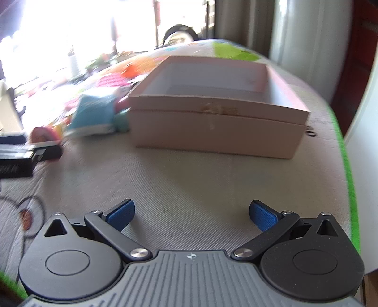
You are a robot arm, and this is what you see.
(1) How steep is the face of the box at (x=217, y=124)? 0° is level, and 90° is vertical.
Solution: 87 deg
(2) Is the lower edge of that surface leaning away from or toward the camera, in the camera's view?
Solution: away
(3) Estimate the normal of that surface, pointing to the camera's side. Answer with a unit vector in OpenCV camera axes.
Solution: x=-0.13, y=0.65, z=-0.75
